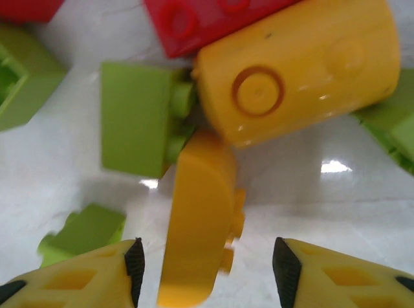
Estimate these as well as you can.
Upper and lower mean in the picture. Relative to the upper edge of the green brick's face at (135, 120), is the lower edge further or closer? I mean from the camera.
Further.
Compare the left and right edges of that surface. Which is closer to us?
The right edge.
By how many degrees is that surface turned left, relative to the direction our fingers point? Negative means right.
9
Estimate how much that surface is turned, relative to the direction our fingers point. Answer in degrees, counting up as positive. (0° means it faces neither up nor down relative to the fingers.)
4
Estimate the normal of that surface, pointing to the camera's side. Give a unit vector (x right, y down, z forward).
x=-0.16, y=0.36, z=-0.92
